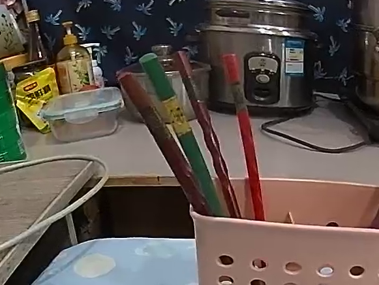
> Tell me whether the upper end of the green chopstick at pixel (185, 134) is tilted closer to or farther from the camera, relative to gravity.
closer to the camera
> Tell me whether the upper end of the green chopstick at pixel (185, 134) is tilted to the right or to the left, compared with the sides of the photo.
to the left
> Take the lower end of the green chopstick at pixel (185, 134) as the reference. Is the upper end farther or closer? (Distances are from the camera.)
closer
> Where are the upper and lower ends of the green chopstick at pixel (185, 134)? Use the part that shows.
(145, 54) and (220, 218)
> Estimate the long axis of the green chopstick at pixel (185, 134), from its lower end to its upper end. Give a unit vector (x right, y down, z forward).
[-0.32, -0.76, -0.57]
